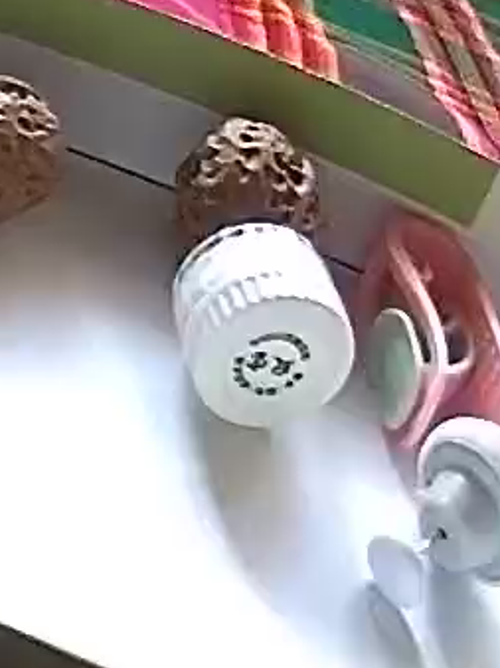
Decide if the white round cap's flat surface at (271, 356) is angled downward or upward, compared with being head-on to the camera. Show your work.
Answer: Normal (right, down, forward): [0.22, 0.63, -0.75]
Result: down
